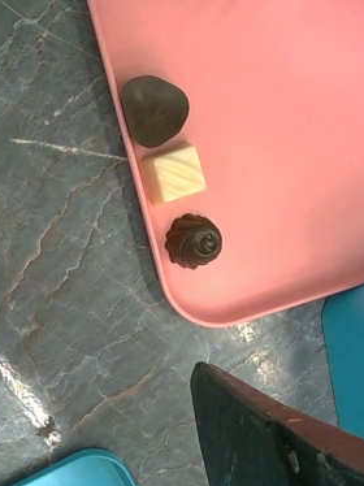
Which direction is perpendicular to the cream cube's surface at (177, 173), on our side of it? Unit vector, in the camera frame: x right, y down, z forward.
(0.32, 0.10, -0.94)
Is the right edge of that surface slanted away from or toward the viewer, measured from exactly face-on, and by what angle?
18 degrees away.
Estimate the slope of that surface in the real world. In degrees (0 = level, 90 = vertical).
2 degrees.
